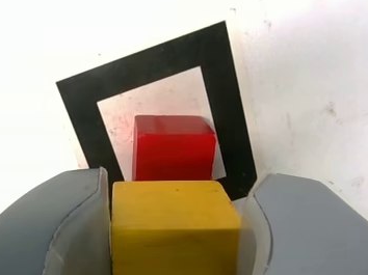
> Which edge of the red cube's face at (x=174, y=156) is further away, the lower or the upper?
Lower
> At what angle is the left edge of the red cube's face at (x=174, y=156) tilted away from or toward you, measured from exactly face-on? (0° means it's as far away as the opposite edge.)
6 degrees toward
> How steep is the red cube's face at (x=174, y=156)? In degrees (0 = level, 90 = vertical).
2 degrees
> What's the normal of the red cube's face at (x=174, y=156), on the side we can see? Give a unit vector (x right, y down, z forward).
x=0.13, y=0.29, z=-0.95
